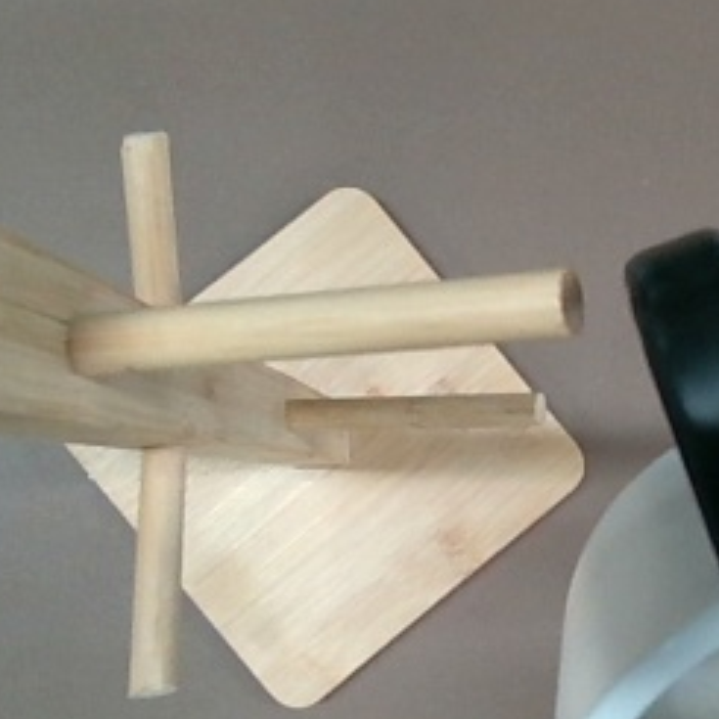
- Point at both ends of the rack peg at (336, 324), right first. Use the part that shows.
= (582, 301) and (65, 349)
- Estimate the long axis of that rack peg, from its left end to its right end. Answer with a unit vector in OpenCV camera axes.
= (0.88, -0.08, -0.48)
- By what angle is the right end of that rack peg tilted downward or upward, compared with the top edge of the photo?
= up by 5 deg
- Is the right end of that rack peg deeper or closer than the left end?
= closer
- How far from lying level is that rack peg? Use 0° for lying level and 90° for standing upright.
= 21 deg
